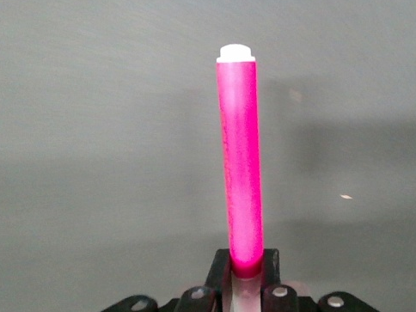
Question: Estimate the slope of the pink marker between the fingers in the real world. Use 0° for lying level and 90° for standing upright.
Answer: 2 degrees

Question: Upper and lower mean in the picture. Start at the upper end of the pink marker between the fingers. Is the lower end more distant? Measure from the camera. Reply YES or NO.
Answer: YES

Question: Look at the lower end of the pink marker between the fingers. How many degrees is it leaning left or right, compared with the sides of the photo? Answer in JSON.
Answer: {"direction": "right", "degrees": 3}

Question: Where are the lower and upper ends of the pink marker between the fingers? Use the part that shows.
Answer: (247,278) and (235,44)

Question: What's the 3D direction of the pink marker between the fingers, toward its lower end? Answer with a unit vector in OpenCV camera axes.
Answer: x=0.07, y=0.97, z=0.24

